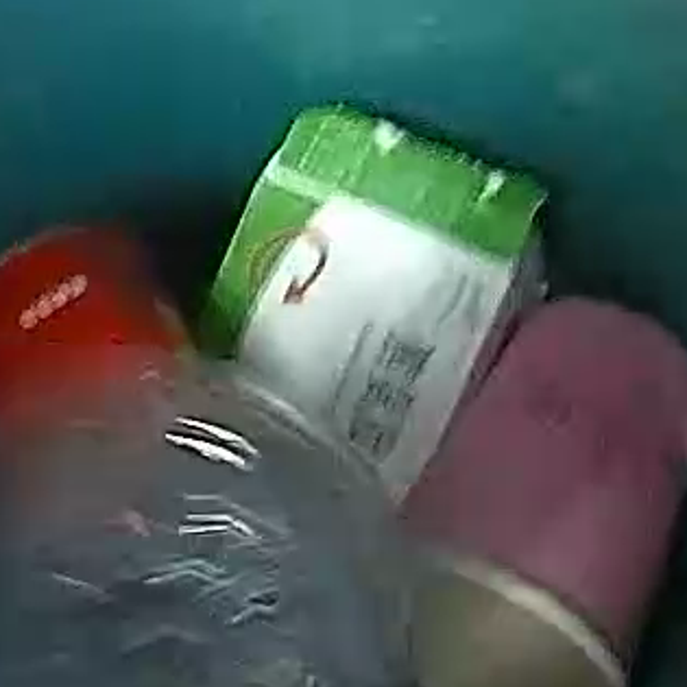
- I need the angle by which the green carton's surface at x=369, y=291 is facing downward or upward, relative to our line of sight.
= 14° up
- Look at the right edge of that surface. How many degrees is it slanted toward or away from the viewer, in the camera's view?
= 7° toward
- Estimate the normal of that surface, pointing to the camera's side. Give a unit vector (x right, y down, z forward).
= [-0.14, -0.21, -0.97]
